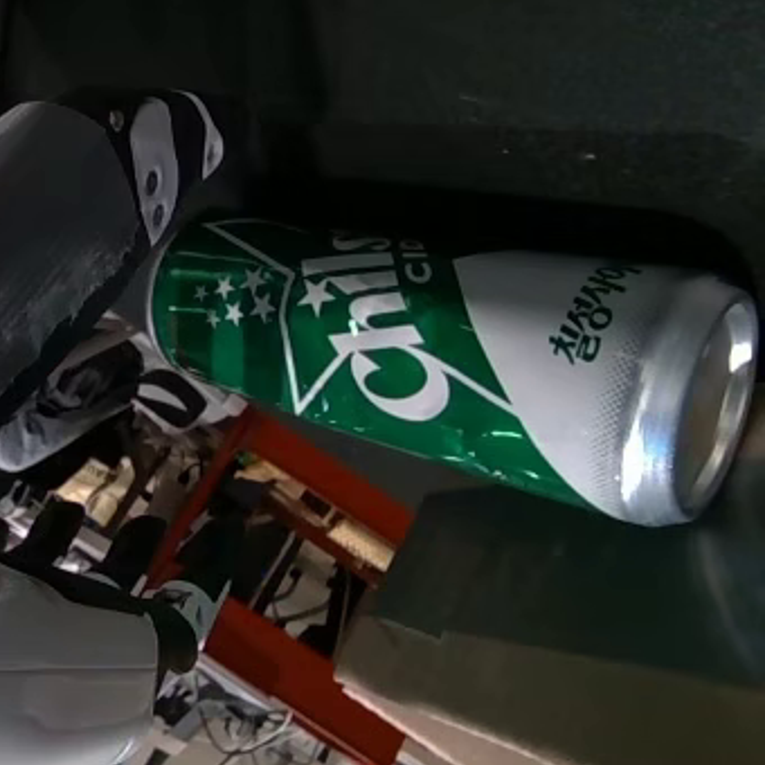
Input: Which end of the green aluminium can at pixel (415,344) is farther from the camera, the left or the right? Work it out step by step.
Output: Ends: left (150,290); right (747,411)
Axis, right to left (right, down, forward): x=-0.86, y=-0.21, z=0.46
Result: the left end
